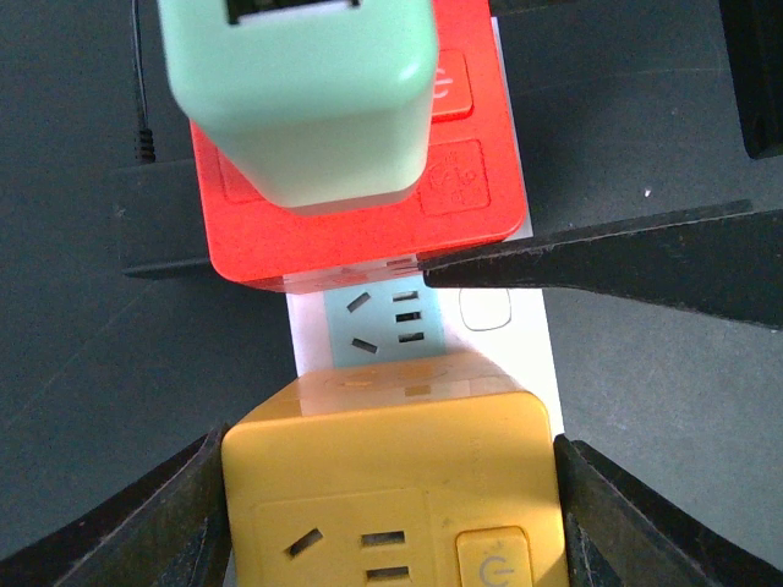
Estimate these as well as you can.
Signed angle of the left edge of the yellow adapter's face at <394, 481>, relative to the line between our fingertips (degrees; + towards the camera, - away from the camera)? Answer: 0
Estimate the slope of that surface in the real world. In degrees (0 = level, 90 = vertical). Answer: 3 deg
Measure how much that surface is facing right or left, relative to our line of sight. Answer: 1 deg left
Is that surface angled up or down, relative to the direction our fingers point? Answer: up
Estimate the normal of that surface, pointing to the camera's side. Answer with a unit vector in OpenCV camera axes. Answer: (-0.02, -0.06, -1.00)
